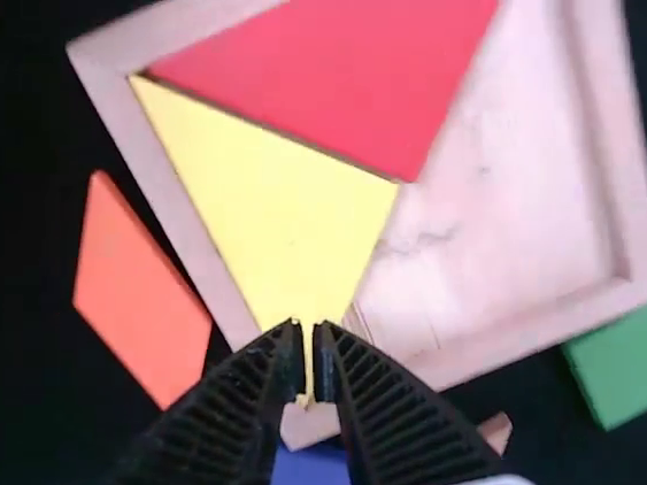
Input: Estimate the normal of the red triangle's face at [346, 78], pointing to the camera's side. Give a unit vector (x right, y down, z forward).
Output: x=0.05, y=0.25, z=-0.97
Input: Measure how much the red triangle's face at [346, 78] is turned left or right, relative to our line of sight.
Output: 6 degrees right.
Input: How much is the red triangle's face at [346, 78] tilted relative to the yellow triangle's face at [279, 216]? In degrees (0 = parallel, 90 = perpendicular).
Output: 1 degree.
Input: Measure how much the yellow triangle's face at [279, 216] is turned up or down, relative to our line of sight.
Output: 12 degrees down.
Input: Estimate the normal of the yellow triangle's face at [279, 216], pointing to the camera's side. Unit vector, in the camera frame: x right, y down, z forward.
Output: x=0.04, y=0.26, z=-0.96
